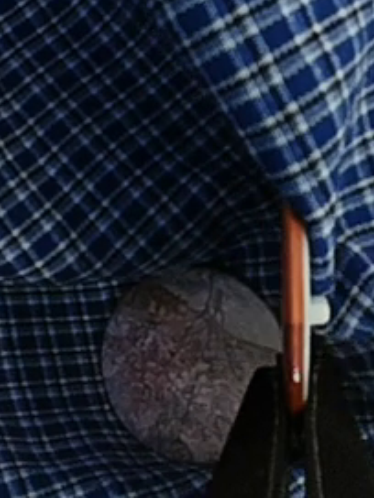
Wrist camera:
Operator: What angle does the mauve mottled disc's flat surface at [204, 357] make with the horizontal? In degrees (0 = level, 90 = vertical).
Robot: 67 degrees
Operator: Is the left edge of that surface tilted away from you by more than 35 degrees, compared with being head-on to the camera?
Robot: no
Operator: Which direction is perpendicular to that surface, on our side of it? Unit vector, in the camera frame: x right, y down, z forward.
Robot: [-0.42, -0.08, -0.90]
